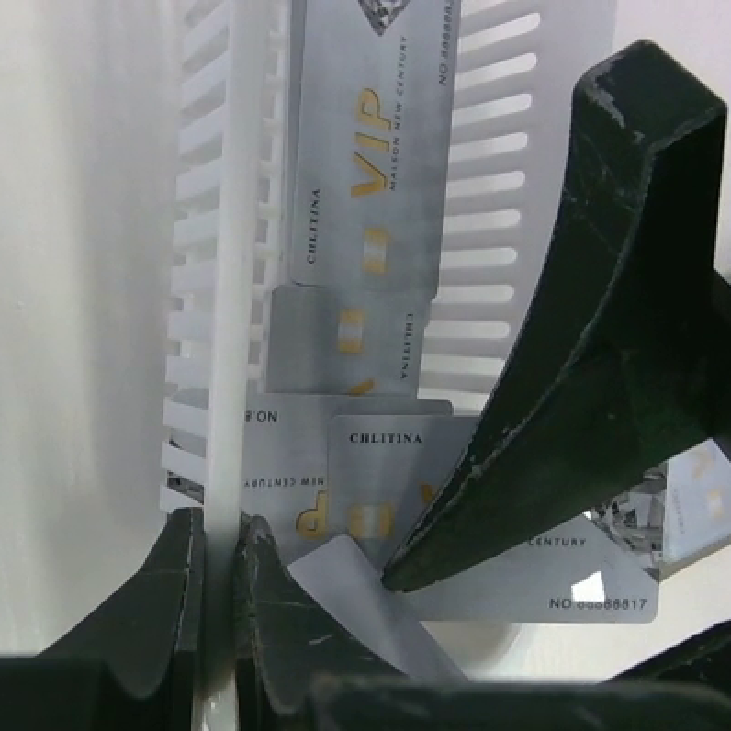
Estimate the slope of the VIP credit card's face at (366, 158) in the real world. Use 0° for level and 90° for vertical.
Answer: 8 deg
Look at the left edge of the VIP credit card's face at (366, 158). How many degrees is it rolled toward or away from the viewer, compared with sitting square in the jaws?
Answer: 20 deg toward
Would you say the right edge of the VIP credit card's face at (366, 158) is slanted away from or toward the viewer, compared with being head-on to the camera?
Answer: Away
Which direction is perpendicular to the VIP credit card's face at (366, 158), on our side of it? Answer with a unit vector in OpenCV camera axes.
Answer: (0.51, -0.02, -0.86)
